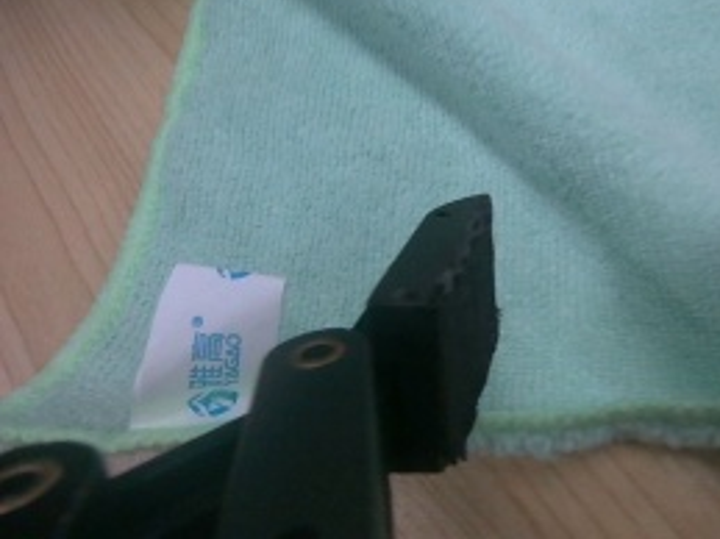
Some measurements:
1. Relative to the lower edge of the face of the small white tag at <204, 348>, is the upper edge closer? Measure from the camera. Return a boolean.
False
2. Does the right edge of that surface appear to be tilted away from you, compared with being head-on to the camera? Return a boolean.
False
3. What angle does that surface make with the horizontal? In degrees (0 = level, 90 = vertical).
0 deg.
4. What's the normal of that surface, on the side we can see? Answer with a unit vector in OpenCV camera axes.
x=-0.40, y=-0.32, z=-0.86
